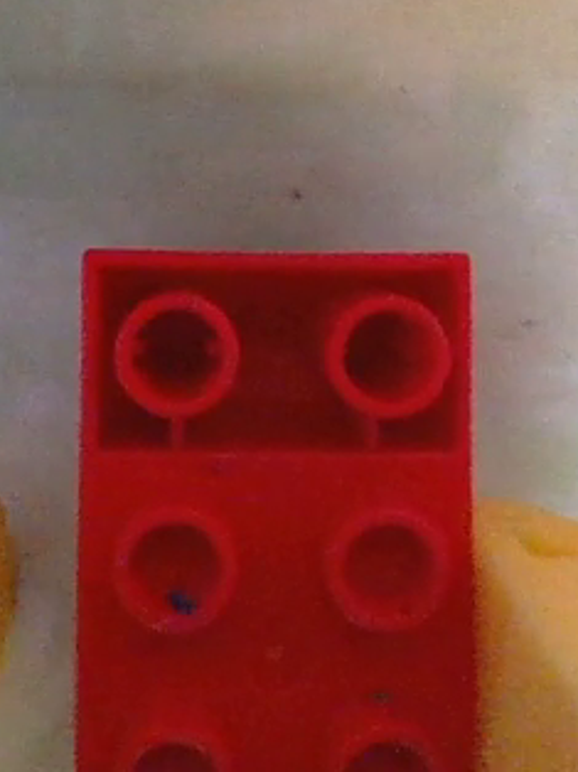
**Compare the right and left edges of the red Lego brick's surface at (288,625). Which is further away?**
Right.

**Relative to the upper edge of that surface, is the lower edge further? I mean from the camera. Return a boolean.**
True

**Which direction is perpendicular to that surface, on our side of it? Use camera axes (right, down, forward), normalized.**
x=0.16, y=0.16, z=-0.97

